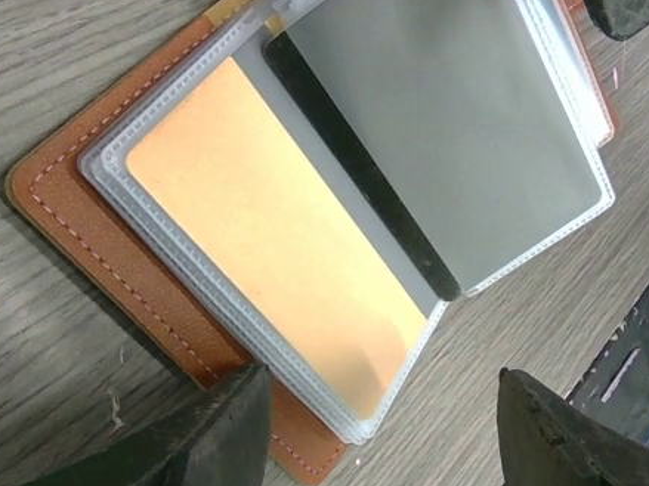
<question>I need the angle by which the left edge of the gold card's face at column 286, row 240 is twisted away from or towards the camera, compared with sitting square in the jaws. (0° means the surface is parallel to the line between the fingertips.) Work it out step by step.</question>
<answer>Normal (right, down, forward): [0.62, -0.01, -0.78]
Line between the fingertips: [0.99, -0.01, -0.11]
Result: 45° towards the camera</answer>
